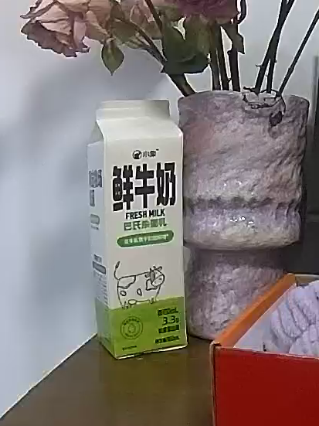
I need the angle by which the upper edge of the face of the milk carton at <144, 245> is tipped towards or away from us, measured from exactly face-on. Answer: Towards us by 7°
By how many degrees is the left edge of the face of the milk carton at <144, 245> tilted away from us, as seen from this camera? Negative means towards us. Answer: -17
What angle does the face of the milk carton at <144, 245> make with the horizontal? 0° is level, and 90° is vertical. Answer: 89°
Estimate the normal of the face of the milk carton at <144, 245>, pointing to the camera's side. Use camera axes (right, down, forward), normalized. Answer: x=0.31, y=0.06, z=-0.95
